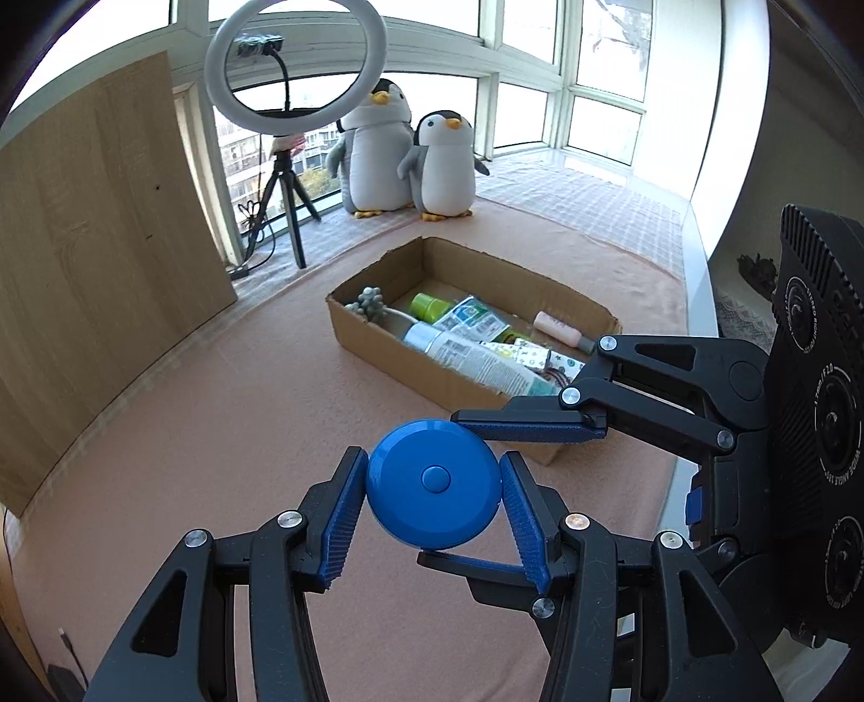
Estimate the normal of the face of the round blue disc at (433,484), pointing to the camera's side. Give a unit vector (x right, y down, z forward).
[0.06, -0.56, -0.83]
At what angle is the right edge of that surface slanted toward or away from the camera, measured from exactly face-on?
4° away from the camera
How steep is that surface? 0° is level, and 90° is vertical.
11°
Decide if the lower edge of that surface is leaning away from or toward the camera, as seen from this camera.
toward the camera
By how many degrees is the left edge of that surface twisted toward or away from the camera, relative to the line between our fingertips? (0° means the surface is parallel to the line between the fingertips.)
3° toward the camera
